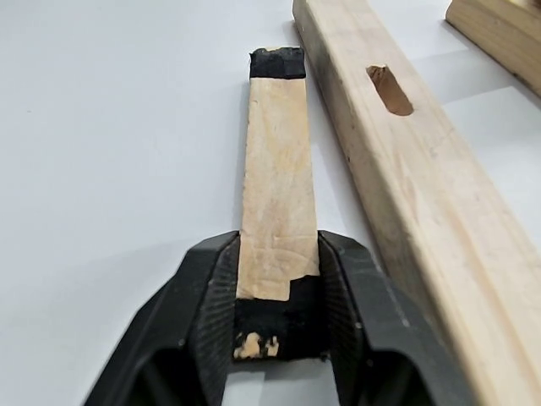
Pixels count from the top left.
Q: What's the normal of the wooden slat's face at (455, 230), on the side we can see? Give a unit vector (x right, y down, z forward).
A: x=0.00, y=-0.57, z=-0.82
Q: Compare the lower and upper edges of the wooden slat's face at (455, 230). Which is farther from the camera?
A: upper
